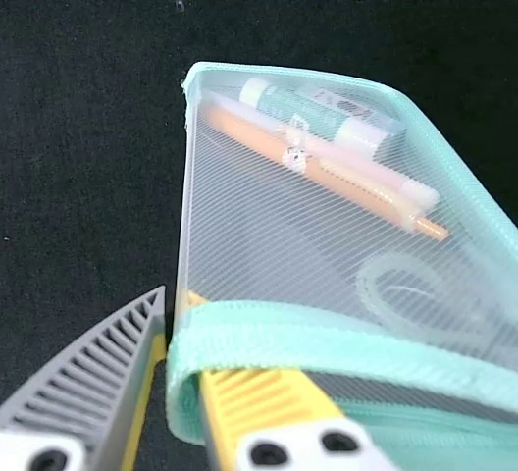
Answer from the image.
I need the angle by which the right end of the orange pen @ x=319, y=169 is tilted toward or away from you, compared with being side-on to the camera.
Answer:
9 degrees toward me
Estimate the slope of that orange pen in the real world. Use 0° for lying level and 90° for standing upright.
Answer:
16 degrees
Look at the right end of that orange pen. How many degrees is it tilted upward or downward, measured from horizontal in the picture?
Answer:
27 degrees downward
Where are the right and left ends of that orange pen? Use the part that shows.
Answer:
x=447, y=235 and x=203, y=110
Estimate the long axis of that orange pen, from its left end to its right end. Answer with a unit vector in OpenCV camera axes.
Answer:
(0.84, 0.51, -0.19)
